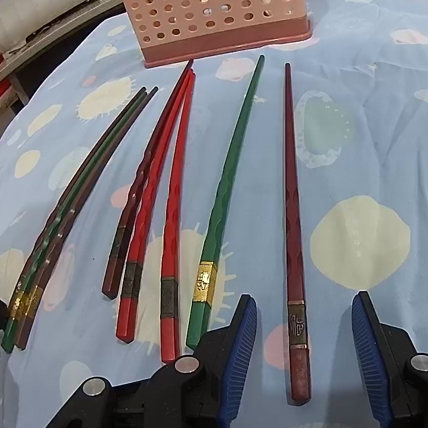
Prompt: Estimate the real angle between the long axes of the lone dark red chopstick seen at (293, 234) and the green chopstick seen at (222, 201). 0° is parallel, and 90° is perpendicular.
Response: 5 degrees

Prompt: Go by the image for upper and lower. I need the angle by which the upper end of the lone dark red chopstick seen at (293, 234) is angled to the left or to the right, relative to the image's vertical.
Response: to the left by 3 degrees

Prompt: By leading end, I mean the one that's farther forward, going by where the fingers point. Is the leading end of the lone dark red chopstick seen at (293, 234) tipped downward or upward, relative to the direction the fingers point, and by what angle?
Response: upward by 40 degrees

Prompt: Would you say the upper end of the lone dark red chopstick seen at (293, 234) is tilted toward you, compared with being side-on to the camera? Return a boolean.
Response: false

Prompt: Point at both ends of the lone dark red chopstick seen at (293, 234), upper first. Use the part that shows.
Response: (286, 63) and (301, 406)

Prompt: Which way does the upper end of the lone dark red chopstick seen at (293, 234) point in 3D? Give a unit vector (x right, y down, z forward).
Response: (0.11, -0.80, 0.59)

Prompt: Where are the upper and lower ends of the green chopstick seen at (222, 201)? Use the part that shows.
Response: (262, 55) and (195, 351)

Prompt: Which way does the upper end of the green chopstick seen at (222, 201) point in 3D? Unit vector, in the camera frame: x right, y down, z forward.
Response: (0.19, -0.80, 0.57)

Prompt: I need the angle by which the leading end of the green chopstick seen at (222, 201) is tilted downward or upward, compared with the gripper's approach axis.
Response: upward by 41 degrees

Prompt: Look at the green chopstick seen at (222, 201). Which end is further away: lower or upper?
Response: the upper end

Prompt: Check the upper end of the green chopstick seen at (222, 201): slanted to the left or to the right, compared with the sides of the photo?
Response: to the right

